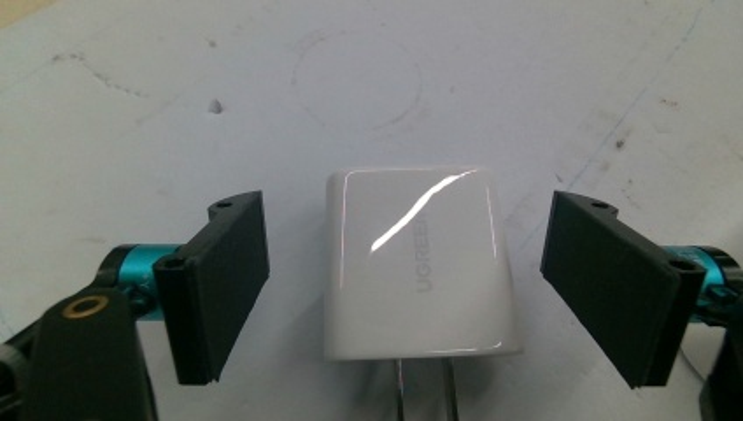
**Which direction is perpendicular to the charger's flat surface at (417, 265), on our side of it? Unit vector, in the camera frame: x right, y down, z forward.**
[0.02, -0.39, -0.92]

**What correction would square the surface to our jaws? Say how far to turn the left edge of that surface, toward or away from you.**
turn it away from me by 1°

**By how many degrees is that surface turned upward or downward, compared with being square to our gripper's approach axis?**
upward by 40°

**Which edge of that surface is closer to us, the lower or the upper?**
the lower edge

